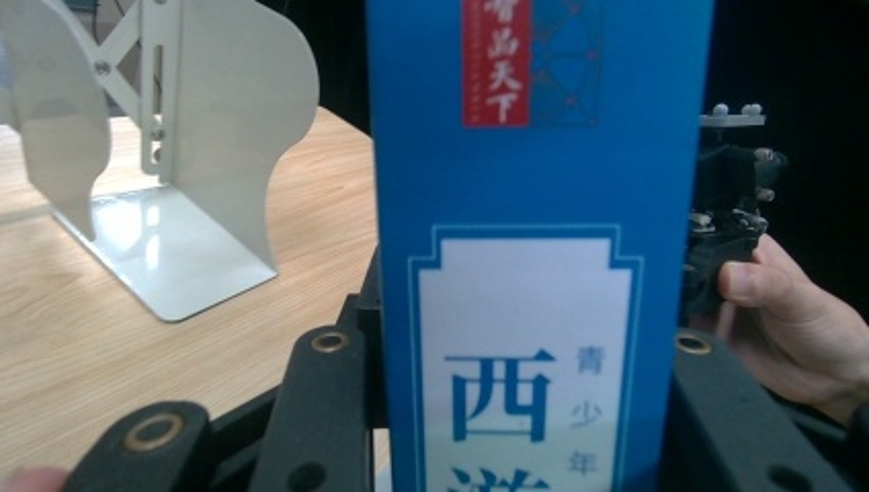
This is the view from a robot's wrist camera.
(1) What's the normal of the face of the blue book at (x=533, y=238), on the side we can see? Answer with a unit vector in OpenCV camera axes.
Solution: x=-0.06, y=0.31, z=-0.95
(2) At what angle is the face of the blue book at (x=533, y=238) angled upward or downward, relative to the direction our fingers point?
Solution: 0 deg.
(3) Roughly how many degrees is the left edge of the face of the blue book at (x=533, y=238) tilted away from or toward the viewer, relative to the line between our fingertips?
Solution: Away from the viewer by 3 deg.
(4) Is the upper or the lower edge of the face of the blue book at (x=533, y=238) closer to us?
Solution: The upper edge.
